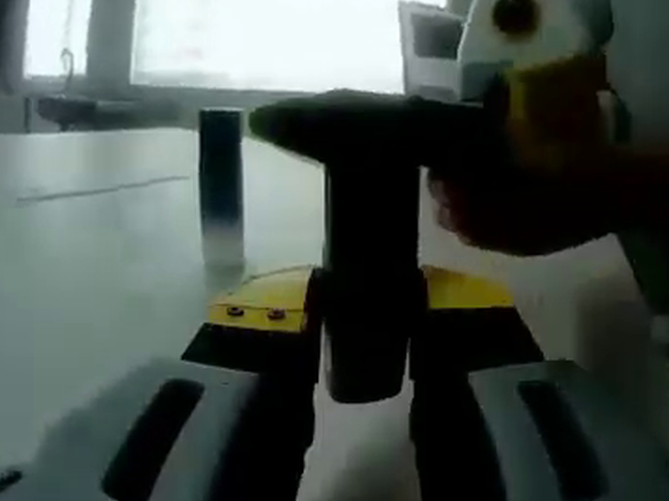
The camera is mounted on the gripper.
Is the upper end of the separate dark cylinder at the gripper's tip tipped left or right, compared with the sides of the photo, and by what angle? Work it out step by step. Ends: upper (372, 164); lower (366, 403)
Result: 1° right
